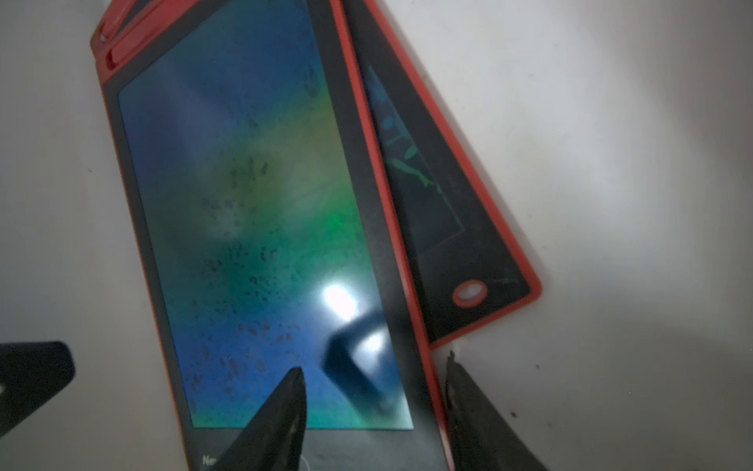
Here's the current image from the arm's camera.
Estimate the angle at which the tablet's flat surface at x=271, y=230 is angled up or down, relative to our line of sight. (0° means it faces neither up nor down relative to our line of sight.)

Down by 5 deg

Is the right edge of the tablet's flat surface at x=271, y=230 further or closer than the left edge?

Closer

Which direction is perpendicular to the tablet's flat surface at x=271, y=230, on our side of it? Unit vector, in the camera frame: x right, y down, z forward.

(-0.33, 0.08, -0.94)

